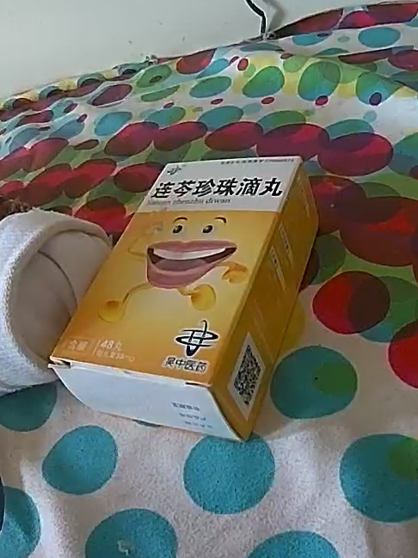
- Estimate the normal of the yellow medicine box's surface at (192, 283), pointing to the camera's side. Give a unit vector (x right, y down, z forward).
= (-0.31, -0.66, -0.68)
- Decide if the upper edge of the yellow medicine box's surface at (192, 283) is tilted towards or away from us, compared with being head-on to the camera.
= Away.
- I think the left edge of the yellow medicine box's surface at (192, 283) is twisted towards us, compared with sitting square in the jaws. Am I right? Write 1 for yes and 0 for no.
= 0
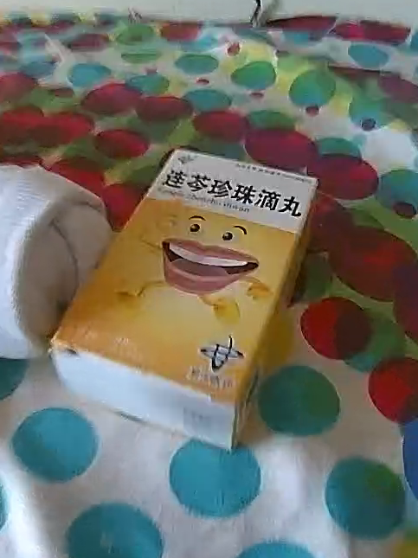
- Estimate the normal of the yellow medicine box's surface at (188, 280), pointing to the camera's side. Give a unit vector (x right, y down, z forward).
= (0.00, -0.63, -0.78)
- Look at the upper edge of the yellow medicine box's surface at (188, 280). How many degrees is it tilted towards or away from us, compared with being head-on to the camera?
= 39 degrees away.
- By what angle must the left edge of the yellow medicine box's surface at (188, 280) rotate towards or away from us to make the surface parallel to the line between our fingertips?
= Turn it 3 degrees towards us.
